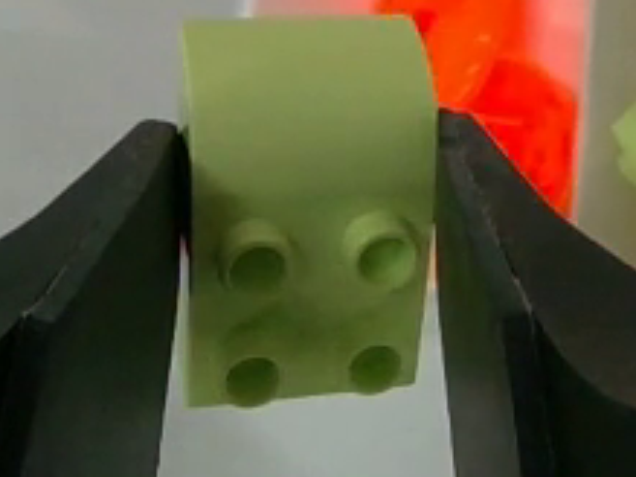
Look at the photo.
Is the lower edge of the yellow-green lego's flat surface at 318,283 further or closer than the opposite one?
further
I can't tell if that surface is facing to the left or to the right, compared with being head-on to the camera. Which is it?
right
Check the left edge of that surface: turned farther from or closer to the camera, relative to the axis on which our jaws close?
closer
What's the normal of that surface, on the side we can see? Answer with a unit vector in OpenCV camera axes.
x=0.15, y=0.54, z=-0.83
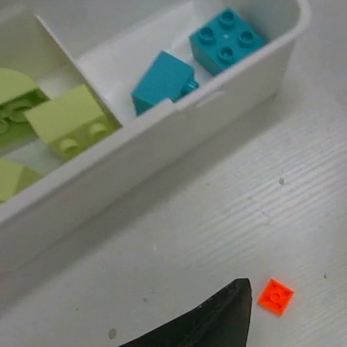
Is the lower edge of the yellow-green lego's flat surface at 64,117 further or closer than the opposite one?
closer
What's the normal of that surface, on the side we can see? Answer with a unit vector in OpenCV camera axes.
x=-0.17, y=-0.28, z=-0.95
